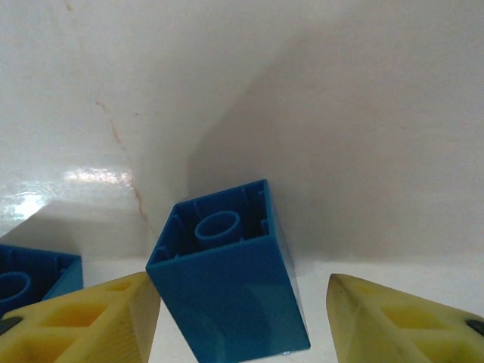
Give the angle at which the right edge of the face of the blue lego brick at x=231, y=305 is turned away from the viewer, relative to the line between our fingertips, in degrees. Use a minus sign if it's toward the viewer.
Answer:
0
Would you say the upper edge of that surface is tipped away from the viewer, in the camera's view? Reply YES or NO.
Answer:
NO
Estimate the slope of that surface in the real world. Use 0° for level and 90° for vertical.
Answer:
1 deg
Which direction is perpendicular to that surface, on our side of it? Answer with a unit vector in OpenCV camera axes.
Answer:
x=0.00, y=0.40, z=-0.91
